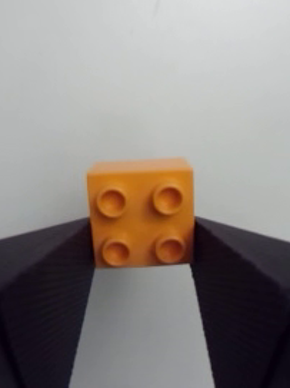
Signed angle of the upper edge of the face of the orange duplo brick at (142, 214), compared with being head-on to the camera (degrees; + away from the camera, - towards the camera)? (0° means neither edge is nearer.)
-15
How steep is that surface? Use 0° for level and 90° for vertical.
4°
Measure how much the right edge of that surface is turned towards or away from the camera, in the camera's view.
away from the camera by 1°
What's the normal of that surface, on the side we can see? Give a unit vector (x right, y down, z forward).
[0.02, 0.20, -0.98]
